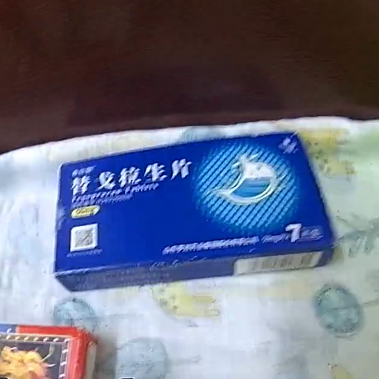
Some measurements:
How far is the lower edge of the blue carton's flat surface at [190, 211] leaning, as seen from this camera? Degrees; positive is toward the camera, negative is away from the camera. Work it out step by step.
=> Normal (right, down, forward): [-0.09, -0.57, -0.82]
Result: 32
